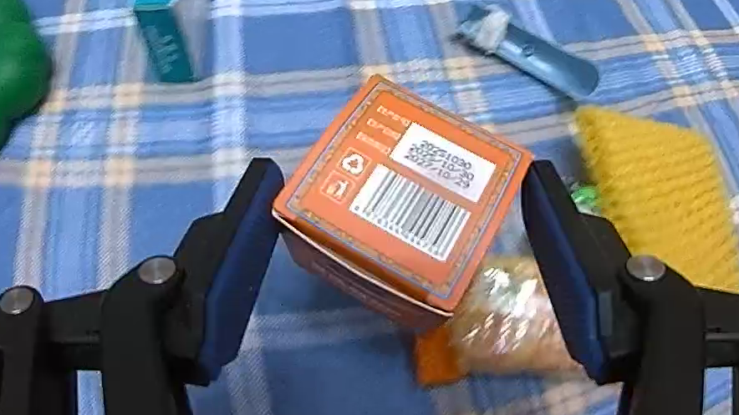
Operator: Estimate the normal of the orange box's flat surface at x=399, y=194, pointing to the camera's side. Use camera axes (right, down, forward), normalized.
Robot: [0.04, -0.29, -0.95]
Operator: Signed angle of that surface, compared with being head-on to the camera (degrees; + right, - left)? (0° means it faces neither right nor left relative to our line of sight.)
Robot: 6
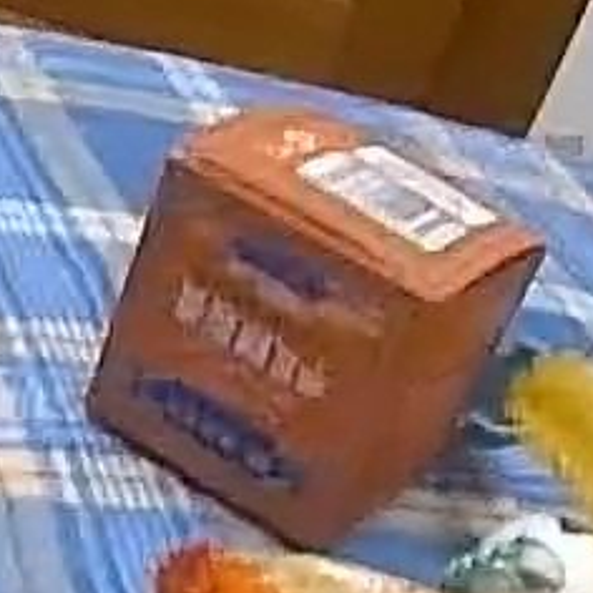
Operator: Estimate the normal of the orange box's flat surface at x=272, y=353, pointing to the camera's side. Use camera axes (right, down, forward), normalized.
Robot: [-0.46, 0.25, -0.85]
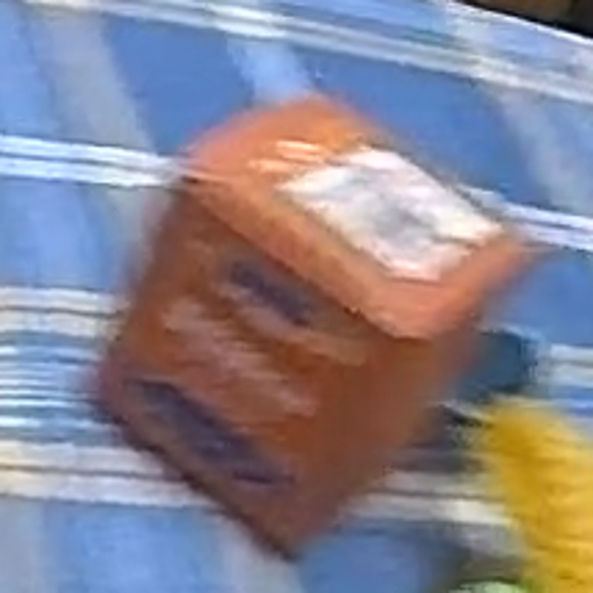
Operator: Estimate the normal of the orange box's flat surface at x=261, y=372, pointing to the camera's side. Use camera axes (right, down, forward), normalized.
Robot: [-0.48, 0.36, -0.80]
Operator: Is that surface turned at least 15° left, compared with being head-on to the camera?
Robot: yes
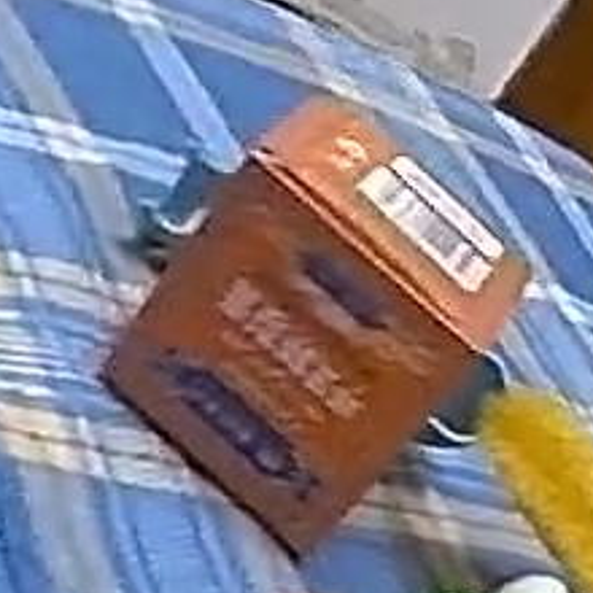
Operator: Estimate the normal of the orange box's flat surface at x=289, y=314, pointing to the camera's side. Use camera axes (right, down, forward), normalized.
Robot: [-0.30, 0.32, -0.90]
